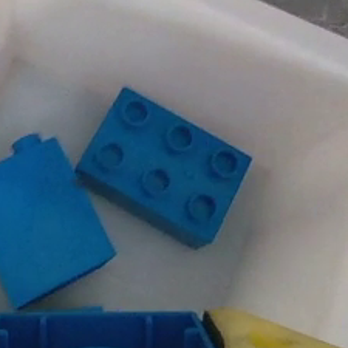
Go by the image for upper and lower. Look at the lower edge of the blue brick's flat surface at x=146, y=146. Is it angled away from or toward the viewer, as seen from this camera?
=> toward the viewer
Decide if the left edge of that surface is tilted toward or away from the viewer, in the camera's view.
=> toward the viewer
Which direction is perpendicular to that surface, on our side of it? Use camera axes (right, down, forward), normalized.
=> (0.21, -0.18, -0.96)
